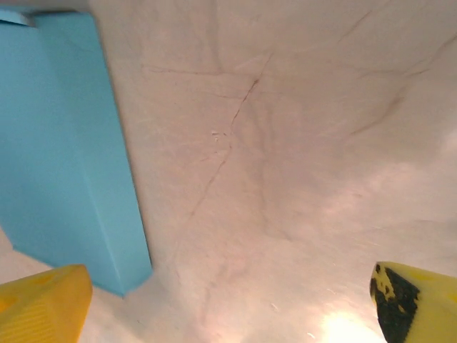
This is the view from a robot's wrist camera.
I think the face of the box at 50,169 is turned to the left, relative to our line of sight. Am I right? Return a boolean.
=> true
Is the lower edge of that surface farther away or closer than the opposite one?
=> farther away
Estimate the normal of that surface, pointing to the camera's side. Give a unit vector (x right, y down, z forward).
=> [-0.40, 0.50, -0.77]
